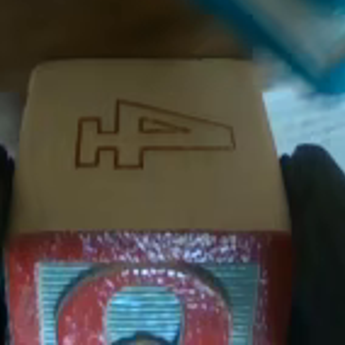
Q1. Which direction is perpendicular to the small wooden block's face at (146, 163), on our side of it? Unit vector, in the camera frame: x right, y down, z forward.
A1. (0.02, -0.74, -0.68)

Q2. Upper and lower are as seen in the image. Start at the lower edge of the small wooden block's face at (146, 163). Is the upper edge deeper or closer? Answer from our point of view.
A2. deeper

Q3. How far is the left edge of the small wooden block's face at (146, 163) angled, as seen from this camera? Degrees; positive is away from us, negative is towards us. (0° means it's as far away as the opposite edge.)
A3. 0

